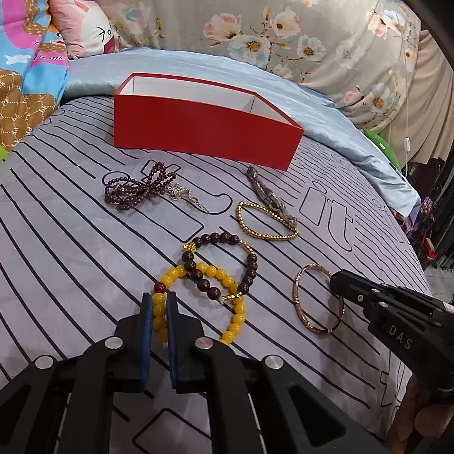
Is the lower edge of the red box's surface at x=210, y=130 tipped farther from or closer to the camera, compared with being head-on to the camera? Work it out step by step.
Normal (right, down, forward): (0.18, 0.75, -0.64)
Result: Farther from the camera
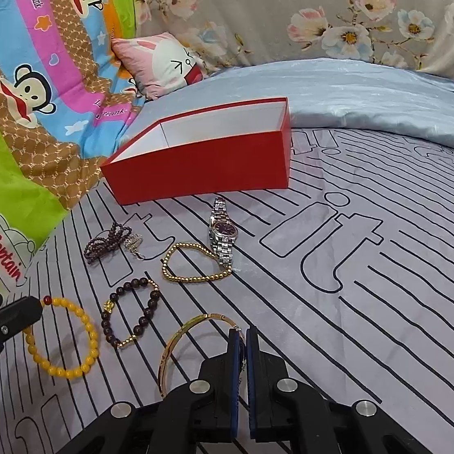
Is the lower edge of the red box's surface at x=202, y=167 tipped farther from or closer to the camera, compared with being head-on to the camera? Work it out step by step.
Normal (right, down, forward): (-0.21, 0.67, -0.71)
Result: Farther from the camera
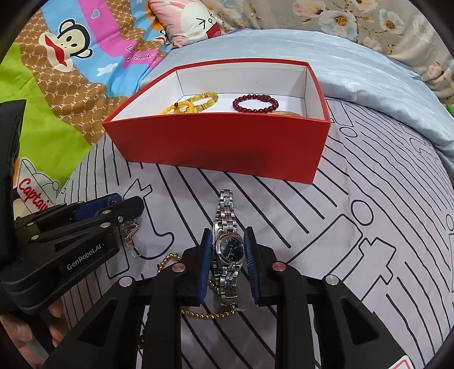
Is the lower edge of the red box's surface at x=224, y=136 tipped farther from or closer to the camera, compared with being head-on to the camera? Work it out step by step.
Normal (right, down, forward): (-0.28, 0.80, -0.53)
Result: Farther from the camera
